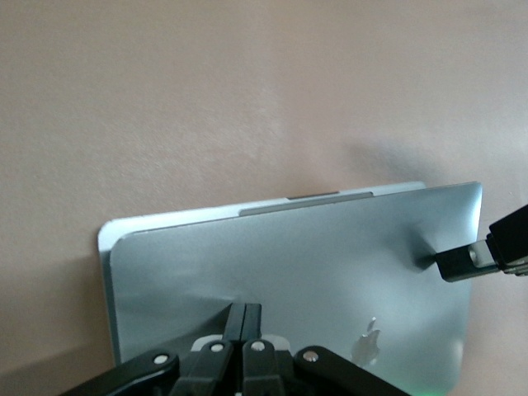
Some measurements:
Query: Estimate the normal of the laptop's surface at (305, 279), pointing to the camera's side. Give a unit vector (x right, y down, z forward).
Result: x=0.47, y=0.07, z=-0.88
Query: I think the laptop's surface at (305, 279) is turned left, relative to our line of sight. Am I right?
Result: No
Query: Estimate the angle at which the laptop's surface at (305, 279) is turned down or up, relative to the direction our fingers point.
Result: 0 degrees
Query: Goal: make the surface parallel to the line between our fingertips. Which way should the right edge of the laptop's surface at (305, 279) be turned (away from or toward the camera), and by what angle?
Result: Turn it 29 degrees toward the camera
